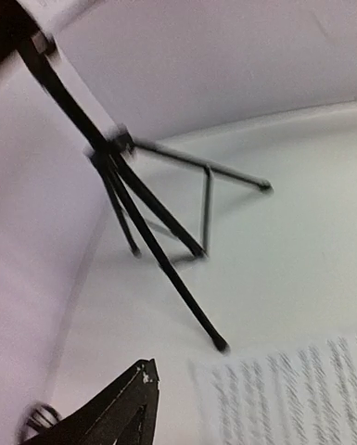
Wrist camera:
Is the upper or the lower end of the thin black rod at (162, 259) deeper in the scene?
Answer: The lower end
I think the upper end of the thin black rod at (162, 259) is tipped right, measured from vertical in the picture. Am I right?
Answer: No
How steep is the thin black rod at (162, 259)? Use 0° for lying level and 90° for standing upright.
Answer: 60°
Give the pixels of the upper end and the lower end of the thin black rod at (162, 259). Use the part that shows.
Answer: (106, 164) and (225, 350)
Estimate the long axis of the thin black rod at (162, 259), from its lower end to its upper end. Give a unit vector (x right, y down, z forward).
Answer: [-0.49, -0.84, -0.22]
